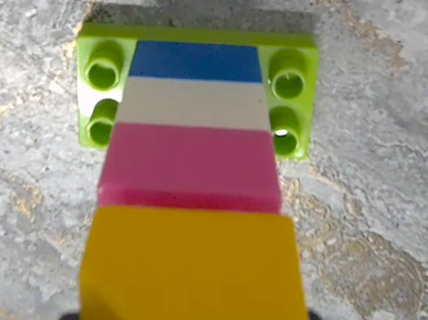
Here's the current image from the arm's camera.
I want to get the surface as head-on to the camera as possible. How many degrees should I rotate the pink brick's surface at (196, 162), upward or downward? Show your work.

Normal (right, down, forward): x=0.08, y=-0.82, z=-0.57
Result: turn it 55° downward

